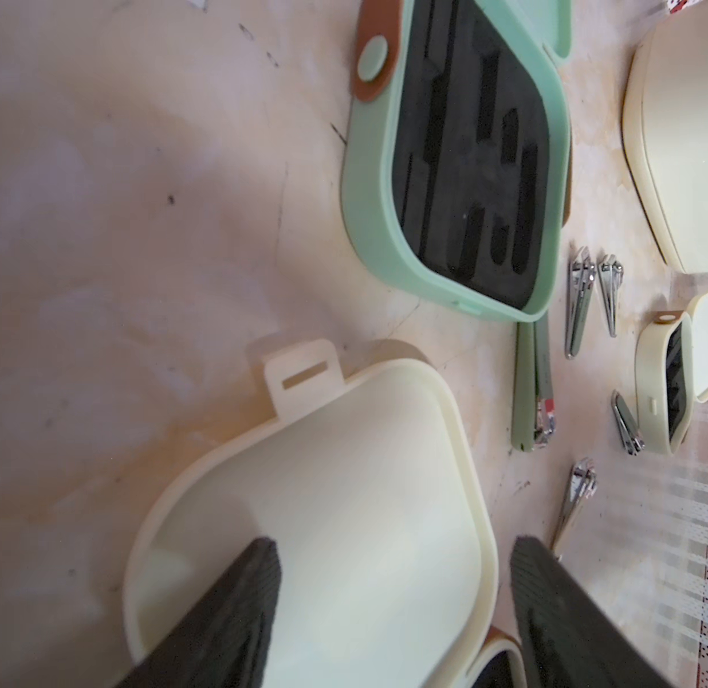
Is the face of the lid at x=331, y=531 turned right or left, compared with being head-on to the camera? Right.
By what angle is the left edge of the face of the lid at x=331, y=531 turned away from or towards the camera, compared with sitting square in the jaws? Towards by 41°.
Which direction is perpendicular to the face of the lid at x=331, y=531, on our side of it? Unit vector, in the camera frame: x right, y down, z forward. [0.58, -0.01, -0.81]
